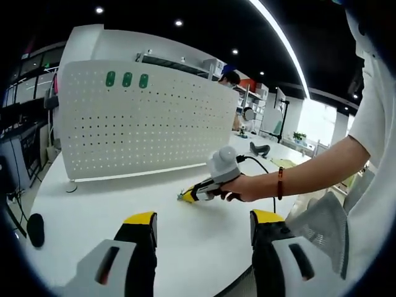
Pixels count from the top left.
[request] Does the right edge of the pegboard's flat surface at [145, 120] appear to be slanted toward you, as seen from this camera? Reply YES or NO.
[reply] NO
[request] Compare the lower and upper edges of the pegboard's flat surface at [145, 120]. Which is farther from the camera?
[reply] the lower edge
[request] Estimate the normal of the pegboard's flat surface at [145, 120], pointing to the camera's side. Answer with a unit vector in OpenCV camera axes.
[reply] [0.58, 0.36, -0.73]
